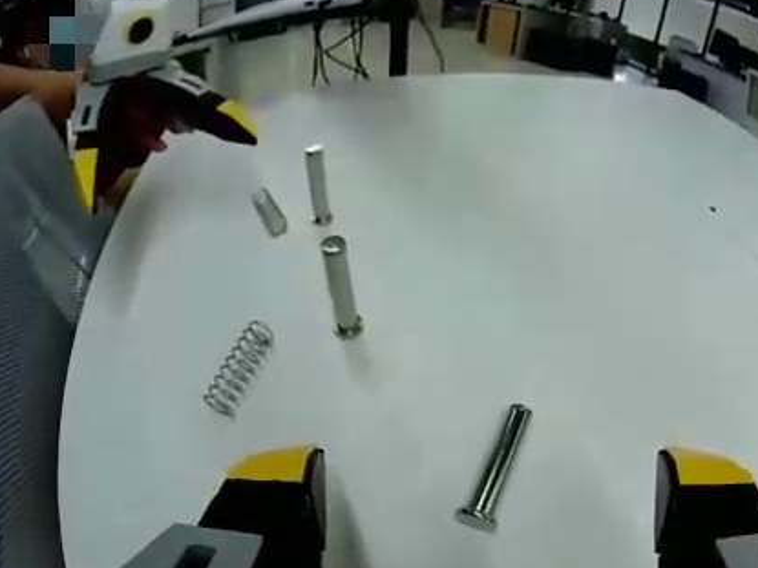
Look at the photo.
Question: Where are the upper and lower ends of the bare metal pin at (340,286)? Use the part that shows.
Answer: (331,236) and (351,337)

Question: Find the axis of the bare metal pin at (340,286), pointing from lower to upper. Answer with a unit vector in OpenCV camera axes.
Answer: (-0.07, -0.72, -0.69)

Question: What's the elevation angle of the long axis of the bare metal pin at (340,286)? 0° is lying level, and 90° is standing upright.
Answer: 89 degrees

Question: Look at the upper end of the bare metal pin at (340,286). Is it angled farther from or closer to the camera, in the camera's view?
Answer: closer

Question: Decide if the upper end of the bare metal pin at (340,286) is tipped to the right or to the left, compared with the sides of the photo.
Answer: left

